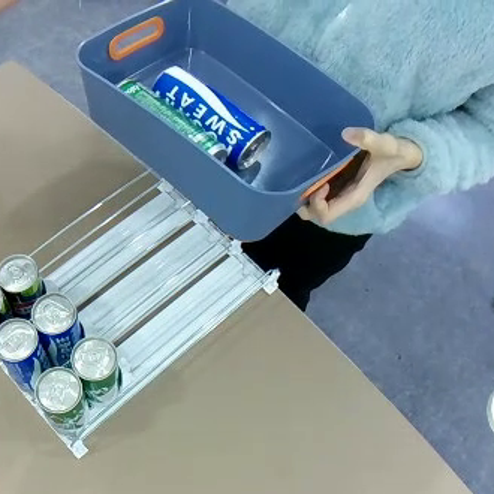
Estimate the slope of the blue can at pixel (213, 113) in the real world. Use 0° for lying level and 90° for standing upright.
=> 2°
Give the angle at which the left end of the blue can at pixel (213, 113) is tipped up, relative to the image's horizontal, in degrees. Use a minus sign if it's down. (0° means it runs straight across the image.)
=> 39
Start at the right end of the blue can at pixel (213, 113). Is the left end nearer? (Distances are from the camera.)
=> No
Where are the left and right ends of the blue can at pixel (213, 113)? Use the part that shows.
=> (161, 73) and (263, 154)
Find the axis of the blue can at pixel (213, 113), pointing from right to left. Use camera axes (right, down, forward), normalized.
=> x=-0.71, y=-0.68, z=0.18
